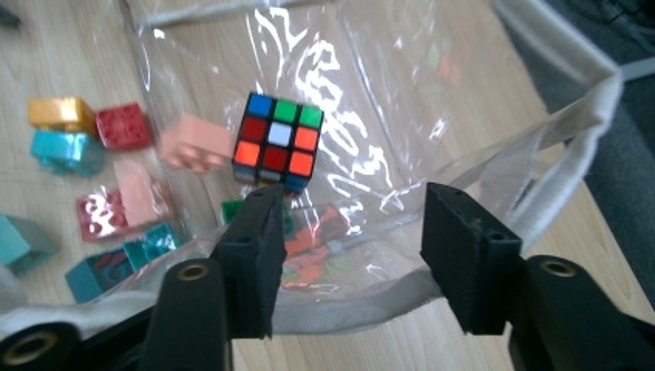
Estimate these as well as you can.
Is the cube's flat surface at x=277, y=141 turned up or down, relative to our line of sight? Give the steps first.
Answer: Normal (right, down, forward): [0.20, -0.24, -0.95]
Result: Up.
